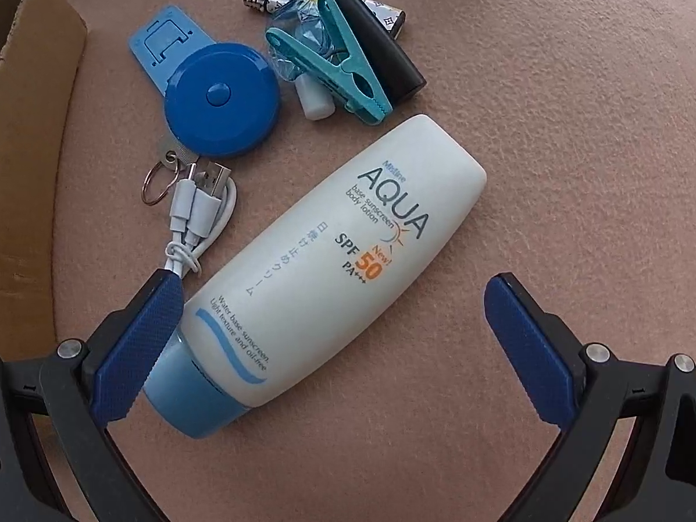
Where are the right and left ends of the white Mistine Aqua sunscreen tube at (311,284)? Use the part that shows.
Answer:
(453,139) and (161,415)
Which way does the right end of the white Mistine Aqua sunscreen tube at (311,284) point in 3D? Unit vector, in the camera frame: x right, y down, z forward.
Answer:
(0.71, -0.70, 0.05)
